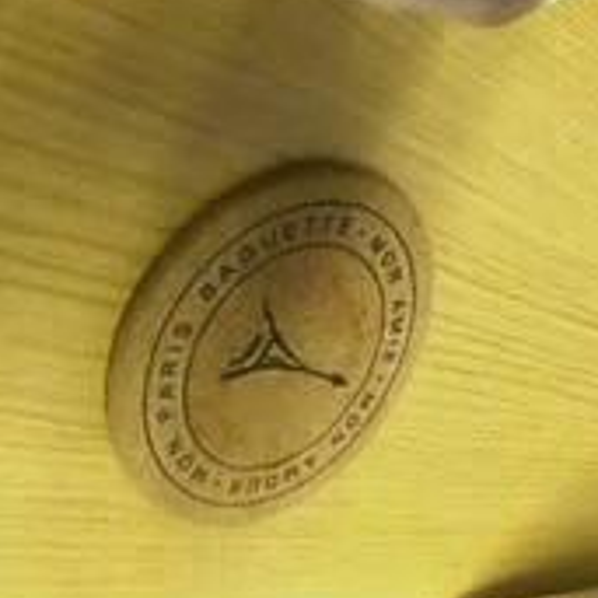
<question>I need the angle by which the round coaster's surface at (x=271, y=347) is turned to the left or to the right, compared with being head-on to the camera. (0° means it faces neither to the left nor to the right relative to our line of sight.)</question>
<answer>Right by 38°.</answer>
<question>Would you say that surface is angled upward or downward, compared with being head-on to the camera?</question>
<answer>Down.</answer>
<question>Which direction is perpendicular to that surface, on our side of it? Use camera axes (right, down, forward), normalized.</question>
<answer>[0.60, 0.24, -0.76]</answer>
